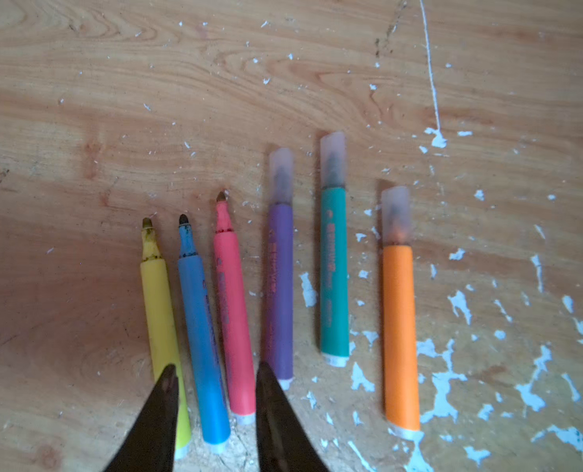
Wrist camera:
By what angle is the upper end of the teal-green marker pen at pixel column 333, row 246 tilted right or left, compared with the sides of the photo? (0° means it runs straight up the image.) left by 1 degree
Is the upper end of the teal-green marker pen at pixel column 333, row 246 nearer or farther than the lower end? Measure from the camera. farther
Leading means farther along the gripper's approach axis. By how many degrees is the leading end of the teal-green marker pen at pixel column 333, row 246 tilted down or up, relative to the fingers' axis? up by 52 degrees
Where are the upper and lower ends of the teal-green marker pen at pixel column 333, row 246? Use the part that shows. column 331, row 132 and column 335, row 366
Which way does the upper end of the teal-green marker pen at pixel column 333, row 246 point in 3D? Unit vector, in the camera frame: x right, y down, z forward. x=0.02, y=-0.98, z=0.19
